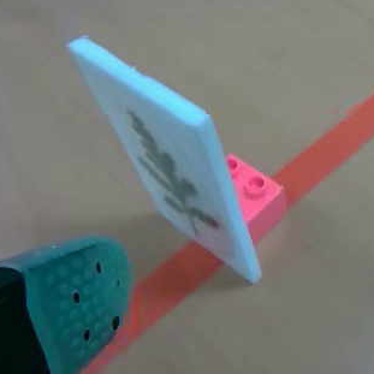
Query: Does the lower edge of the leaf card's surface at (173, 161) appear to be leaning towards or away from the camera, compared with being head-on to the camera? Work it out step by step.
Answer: Normal (right, down, forward): [-0.70, 0.65, -0.28]
Result: Away from the camera
